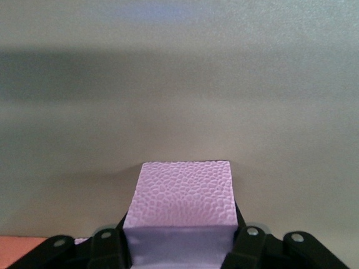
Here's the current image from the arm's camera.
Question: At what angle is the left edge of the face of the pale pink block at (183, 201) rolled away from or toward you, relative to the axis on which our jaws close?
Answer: 1 degree toward me

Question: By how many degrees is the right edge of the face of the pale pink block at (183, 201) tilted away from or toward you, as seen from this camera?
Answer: 3 degrees toward me

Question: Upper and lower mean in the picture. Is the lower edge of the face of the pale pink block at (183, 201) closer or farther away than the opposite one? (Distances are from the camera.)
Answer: closer

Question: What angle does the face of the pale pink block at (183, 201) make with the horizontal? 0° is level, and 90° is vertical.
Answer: 86 degrees

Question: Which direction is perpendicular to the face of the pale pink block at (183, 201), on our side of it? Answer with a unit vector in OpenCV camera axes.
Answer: x=-0.03, y=-0.89, z=-0.46

